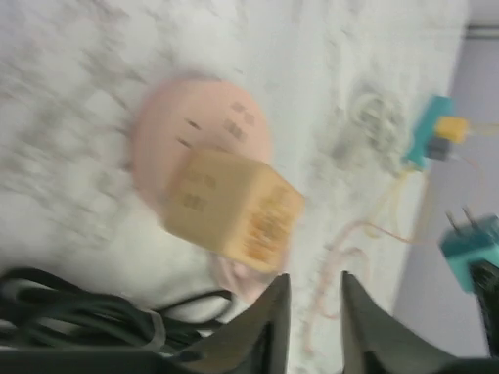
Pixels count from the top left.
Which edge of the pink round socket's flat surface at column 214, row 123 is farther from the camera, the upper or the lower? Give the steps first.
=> Normal (right, down, forward): [0.73, 0.20, -0.65]
Result: lower
